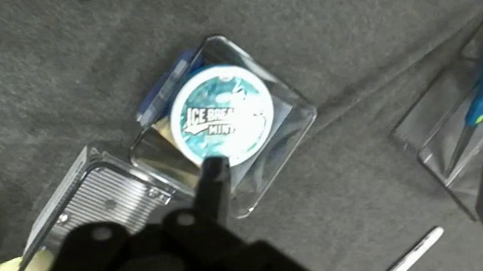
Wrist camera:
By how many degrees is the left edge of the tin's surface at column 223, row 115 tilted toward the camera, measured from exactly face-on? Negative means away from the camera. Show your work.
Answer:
Normal (right, down, forward): [0.14, 0.47, -0.87]
Result: 6
